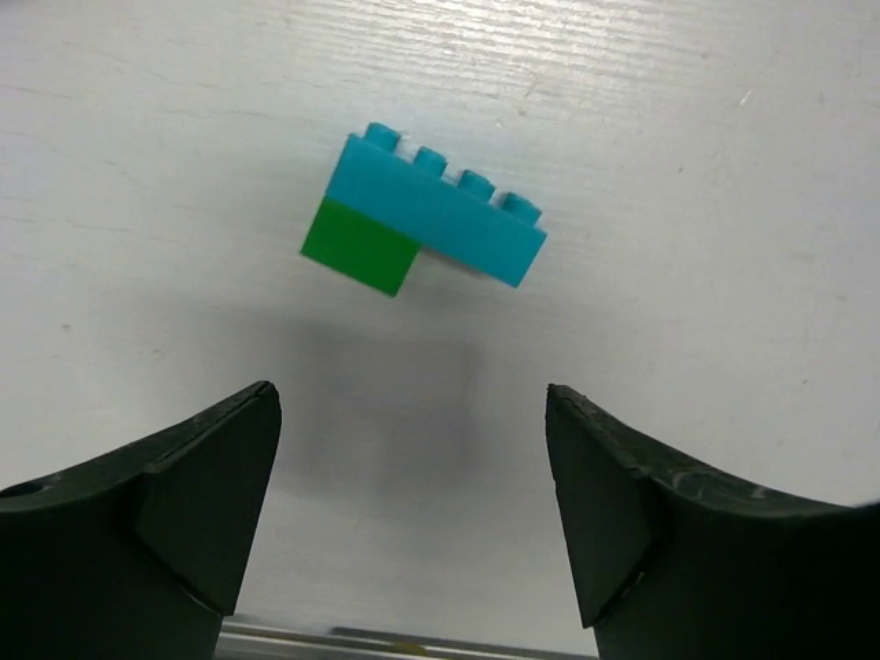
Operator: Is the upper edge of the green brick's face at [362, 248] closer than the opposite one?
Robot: yes
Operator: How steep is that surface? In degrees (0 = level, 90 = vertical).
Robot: 0°
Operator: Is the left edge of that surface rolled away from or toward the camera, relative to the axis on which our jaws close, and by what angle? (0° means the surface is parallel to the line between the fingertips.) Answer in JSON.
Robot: {"direction": "none", "degrees": 0}
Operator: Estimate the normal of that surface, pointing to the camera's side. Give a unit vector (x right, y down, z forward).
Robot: x=0.01, y=0.38, z=-0.93
